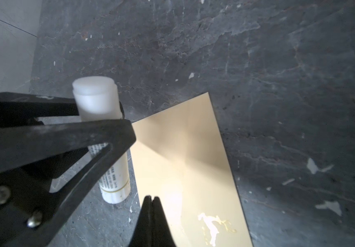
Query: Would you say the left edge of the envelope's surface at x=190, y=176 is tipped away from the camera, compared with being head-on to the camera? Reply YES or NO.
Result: YES
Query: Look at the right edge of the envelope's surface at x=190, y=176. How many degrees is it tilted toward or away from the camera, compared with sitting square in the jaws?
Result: 34° toward the camera.
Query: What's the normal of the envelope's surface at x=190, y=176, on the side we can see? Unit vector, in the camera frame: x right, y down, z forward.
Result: (-0.40, -0.03, -0.92)
